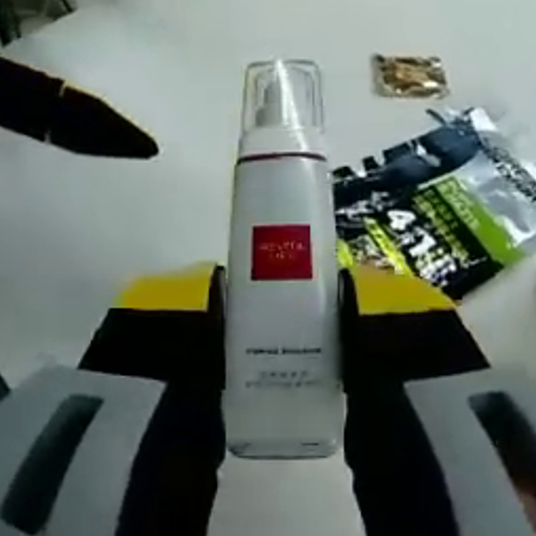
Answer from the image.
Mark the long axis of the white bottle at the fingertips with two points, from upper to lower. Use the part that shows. 279,62 and 288,457
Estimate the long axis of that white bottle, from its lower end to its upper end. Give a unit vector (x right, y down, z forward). (0.00, -0.94, 0.33)
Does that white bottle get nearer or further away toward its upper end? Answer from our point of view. further away
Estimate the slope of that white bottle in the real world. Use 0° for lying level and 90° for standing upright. 12°
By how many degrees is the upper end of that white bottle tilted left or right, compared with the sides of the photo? left by 1°
